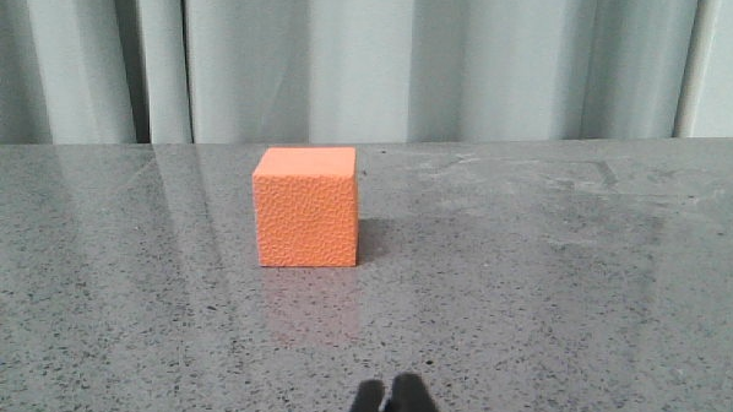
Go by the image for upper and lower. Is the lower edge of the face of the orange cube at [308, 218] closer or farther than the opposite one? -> farther
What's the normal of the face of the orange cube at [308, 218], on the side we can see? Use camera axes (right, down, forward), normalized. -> x=-0.02, y=0.34, z=-0.94
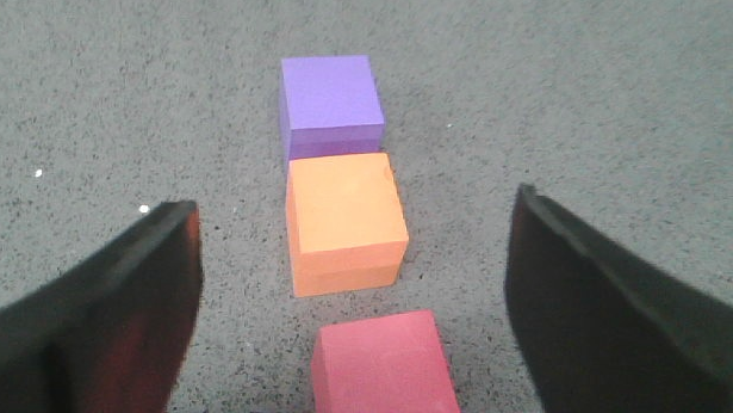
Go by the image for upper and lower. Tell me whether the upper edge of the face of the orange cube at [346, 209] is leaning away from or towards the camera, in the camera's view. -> away
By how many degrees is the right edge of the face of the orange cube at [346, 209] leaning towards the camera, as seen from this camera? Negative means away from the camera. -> -8
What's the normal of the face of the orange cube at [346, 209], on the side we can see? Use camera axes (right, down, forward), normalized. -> x=0.14, y=-0.49, z=-0.86
